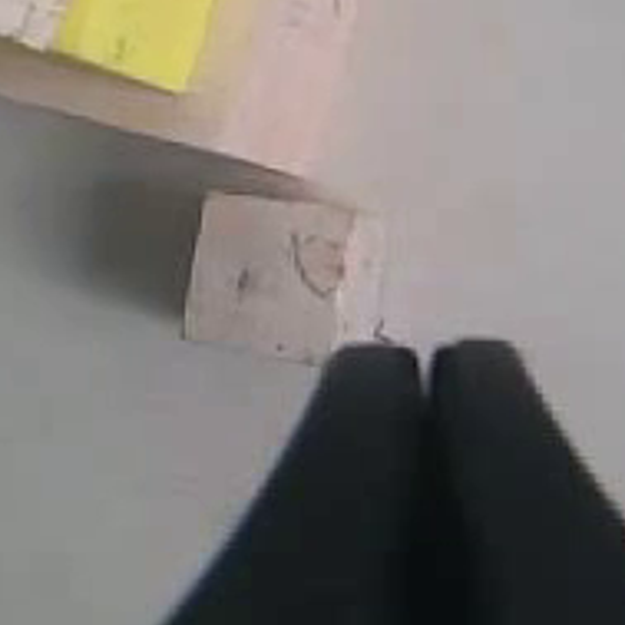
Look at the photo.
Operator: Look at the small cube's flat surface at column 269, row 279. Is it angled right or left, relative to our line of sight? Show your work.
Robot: Normal (right, down, forward): (-0.36, 0.02, -0.93)
Result: Left.
